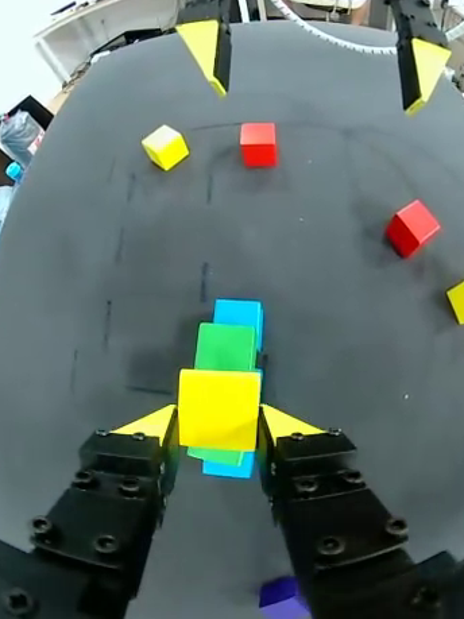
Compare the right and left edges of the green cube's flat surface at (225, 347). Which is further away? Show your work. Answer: Normal (right, down, forward): (-0.13, -0.23, -0.96)
Result: the left edge
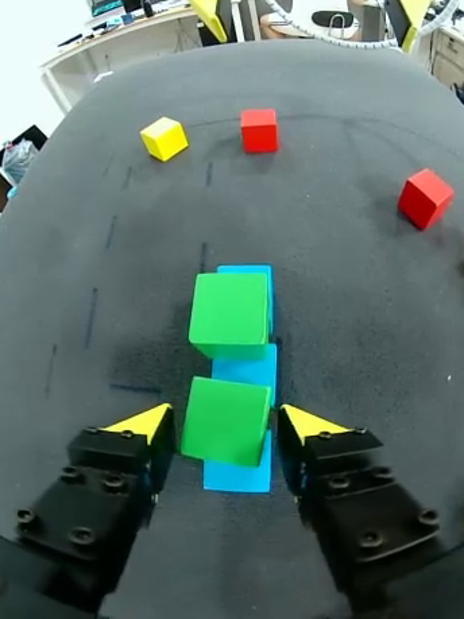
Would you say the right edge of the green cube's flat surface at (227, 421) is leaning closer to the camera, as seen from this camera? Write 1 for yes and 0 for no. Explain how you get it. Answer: Normal (right, down, forward): (-0.15, -0.36, -0.92)
Result: 1
